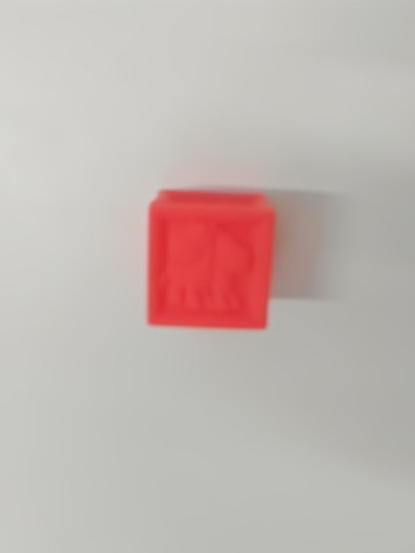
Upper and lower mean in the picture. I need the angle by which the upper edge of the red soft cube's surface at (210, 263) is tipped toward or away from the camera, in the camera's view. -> 11° toward
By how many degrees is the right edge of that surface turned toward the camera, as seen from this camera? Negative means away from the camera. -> -2
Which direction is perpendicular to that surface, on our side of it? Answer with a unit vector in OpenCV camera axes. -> (0.03, 0.21, -0.98)
